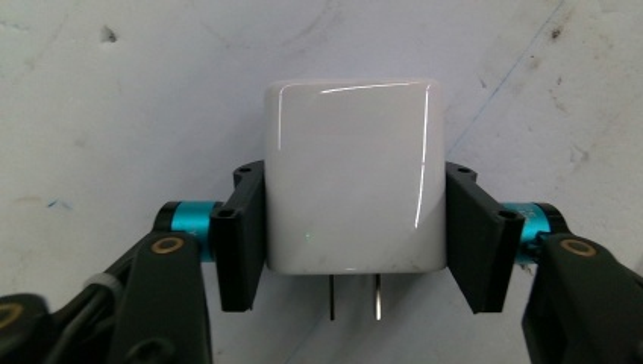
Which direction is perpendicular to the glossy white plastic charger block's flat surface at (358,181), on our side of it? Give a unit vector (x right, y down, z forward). (-0.02, 0.03, -1.00)
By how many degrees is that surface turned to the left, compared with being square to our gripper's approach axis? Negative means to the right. 1
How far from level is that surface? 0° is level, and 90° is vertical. 4°.
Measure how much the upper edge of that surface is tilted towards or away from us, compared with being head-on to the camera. Towards us by 2°.
